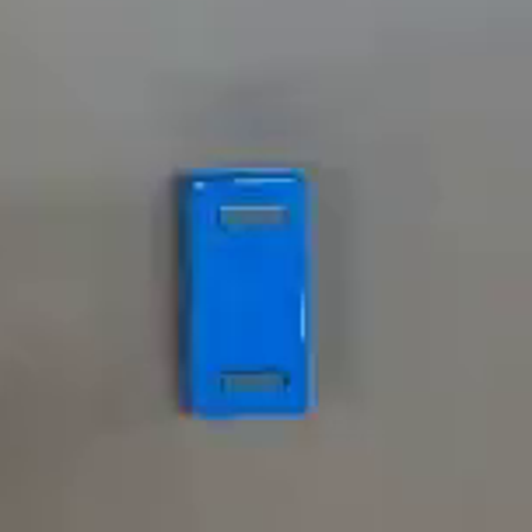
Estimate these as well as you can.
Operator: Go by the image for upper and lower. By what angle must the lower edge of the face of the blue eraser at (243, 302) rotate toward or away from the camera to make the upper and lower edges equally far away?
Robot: turn it 12 degrees toward the camera
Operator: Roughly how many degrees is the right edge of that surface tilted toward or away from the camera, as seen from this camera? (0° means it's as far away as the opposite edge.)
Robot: 4 degrees away
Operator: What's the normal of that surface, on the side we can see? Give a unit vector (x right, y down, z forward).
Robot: x=0.08, y=0.18, z=-0.98
